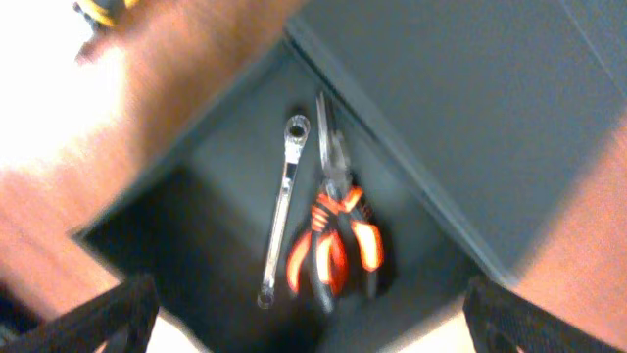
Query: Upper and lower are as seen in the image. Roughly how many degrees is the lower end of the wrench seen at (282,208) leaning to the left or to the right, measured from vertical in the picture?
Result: To the left by 11°.
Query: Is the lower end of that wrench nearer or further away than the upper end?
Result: Further away.
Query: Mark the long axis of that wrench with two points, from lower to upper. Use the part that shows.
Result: (262,308) and (300,114)
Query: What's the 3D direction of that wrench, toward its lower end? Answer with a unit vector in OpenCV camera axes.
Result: (-0.21, 0.94, 0.26)
